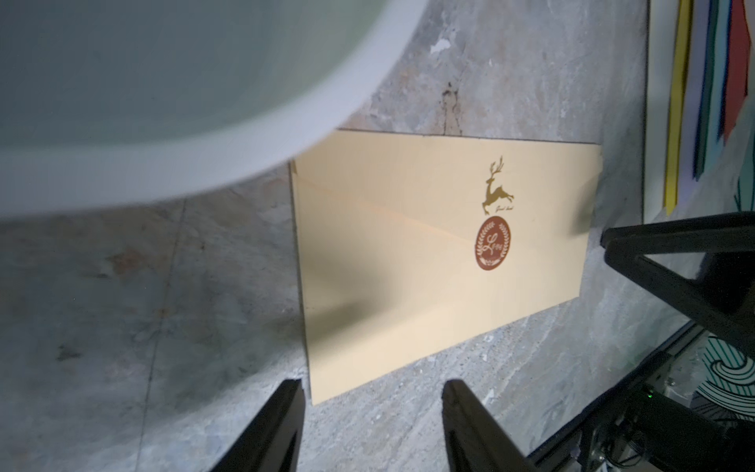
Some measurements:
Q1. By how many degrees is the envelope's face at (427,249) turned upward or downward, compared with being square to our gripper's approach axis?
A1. 14 deg up

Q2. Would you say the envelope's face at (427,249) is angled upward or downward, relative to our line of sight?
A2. down

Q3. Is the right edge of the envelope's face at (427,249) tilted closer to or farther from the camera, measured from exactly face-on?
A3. farther

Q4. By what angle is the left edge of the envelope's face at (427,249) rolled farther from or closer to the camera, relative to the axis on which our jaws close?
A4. 27 deg closer

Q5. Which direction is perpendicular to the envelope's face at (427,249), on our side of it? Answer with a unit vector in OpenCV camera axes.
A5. [0.46, 0.19, -0.87]

